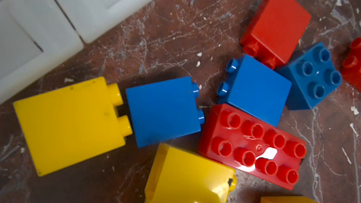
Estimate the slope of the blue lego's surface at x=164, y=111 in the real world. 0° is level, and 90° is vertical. 0 deg.
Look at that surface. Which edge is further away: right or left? Right.
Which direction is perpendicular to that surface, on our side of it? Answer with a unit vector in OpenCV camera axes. (0.24, -0.08, -0.97)
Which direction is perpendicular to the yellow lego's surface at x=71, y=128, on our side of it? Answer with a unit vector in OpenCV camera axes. (0.23, -0.07, -0.97)
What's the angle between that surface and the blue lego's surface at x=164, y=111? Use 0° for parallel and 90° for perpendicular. 1 deg.
